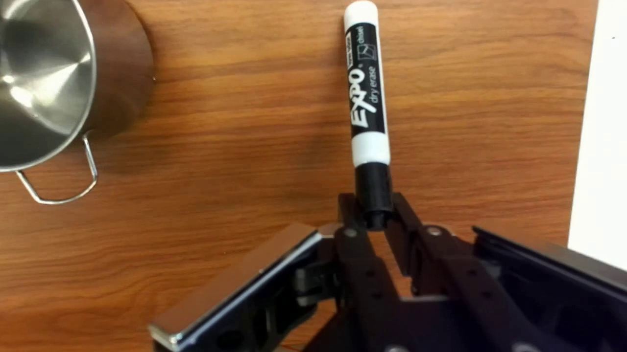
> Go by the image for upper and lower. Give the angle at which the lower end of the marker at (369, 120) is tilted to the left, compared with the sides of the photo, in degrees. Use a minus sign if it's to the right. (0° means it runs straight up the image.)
-3
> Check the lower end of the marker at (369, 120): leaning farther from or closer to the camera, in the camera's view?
closer
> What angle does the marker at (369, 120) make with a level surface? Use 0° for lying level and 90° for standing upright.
36°
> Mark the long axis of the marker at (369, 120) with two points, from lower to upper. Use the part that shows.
(375, 229) and (361, 0)
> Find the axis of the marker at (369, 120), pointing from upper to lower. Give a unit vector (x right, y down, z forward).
x=0.00, y=0.94, z=-0.34
